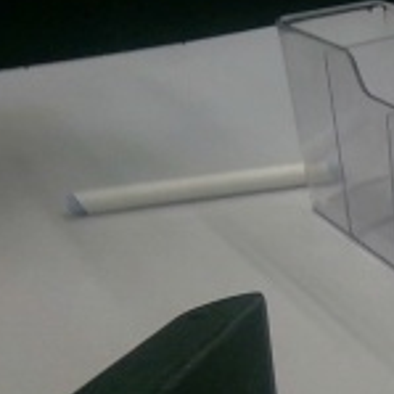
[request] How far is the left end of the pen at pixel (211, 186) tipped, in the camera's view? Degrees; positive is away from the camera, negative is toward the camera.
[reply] 8
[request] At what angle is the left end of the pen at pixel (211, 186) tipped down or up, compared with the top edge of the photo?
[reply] 8 degrees down
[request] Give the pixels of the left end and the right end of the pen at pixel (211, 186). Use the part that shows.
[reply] (68, 206) and (334, 170)
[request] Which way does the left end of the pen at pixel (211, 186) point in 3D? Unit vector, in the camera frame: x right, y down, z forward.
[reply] (-0.97, 0.18, 0.16)
